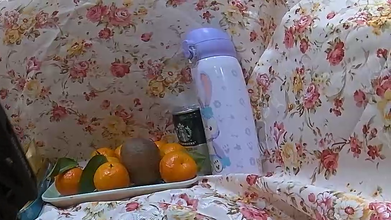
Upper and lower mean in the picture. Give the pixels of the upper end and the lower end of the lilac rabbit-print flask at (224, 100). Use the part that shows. (204, 27) and (236, 176)
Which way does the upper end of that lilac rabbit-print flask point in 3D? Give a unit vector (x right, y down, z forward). x=-0.16, y=-0.98, z=0.11
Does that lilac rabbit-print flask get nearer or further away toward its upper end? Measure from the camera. Further away.
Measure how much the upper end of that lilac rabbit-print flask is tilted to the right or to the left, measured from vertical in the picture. 12° left.
